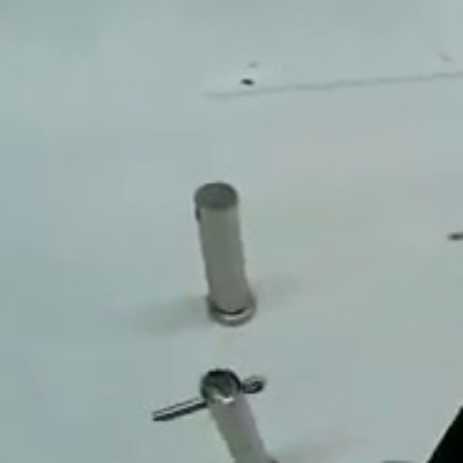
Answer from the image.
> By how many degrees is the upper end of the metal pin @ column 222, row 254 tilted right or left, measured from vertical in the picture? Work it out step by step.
Ends: upper column 215, row 184; lower column 234, row 323
Result: 8 deg left
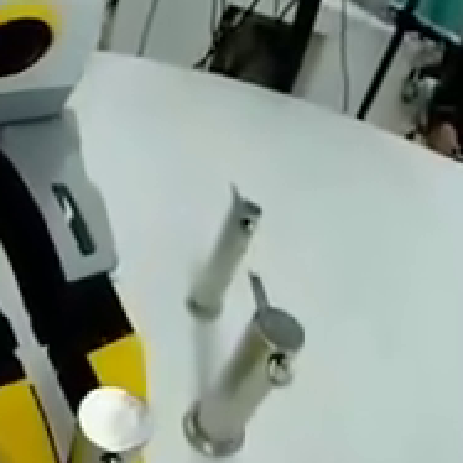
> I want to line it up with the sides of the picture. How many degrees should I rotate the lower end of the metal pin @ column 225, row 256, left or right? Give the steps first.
Ends: lower column 197, row 315; upper column 253, row 197
Result: Turn it 25 deg right
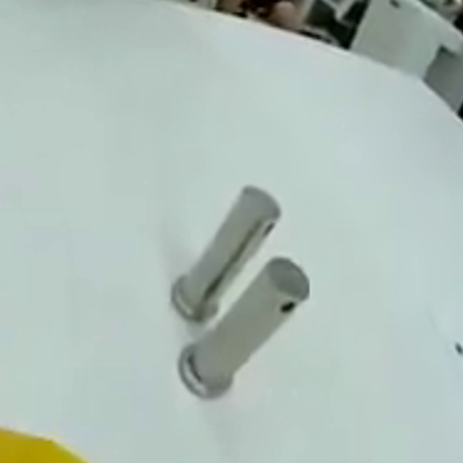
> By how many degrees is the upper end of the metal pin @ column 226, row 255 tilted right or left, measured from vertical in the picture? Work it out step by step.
Ends: upper column 267, row 195; lower column 182, row 314
Result: 35 deg right
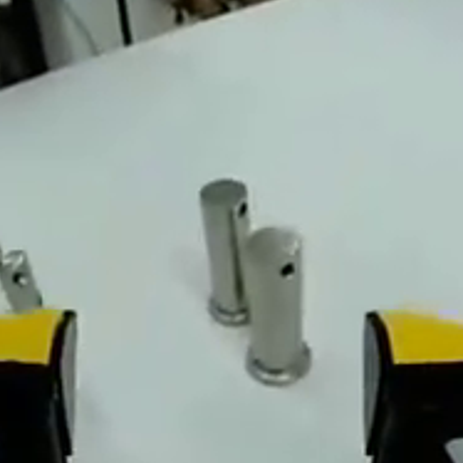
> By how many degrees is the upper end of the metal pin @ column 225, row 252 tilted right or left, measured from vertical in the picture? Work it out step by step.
Ends: upper column 224, row 179; lower column 226, row 326
Result: 1 deg left
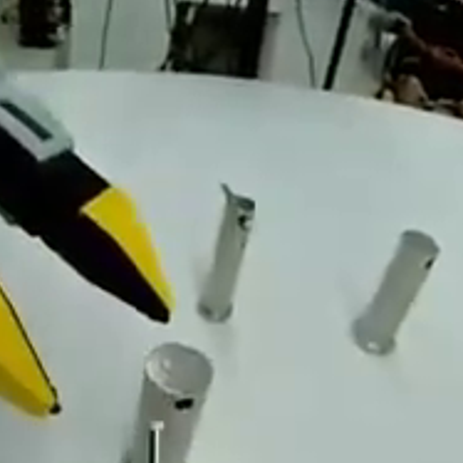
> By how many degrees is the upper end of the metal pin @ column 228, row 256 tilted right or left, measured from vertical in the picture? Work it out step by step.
Ends: upper column 244, row 191; lower column 211, row 321
Result: 14 deg right
